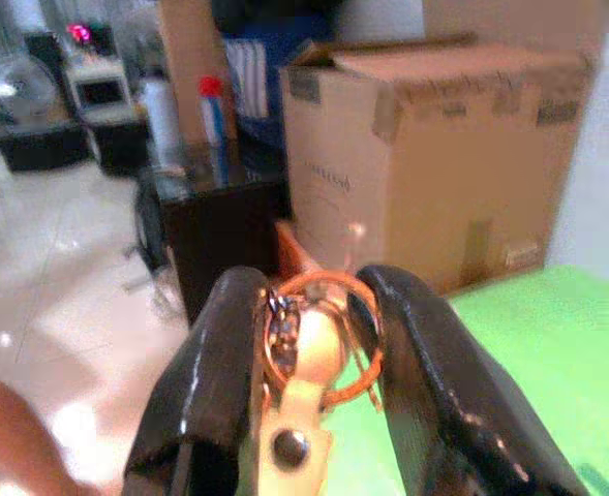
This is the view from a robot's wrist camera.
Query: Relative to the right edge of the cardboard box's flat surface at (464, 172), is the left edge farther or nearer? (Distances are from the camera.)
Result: nearer
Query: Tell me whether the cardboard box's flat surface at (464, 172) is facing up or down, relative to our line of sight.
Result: down
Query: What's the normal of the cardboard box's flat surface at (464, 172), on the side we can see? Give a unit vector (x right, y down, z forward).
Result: [0.40, 0.43, -0.81]
